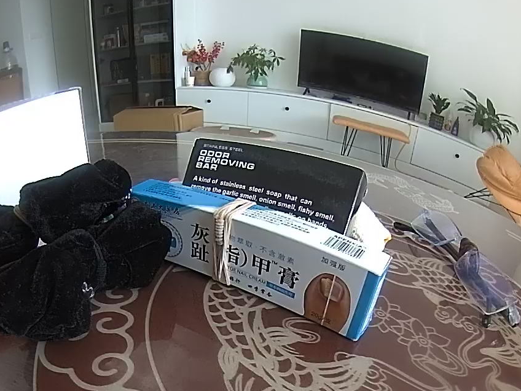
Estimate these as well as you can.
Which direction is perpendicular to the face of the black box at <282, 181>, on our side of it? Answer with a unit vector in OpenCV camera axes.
[-0.25, -0.33, -0.91]
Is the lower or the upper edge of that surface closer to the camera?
the lower edge
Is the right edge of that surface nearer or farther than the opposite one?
nearer
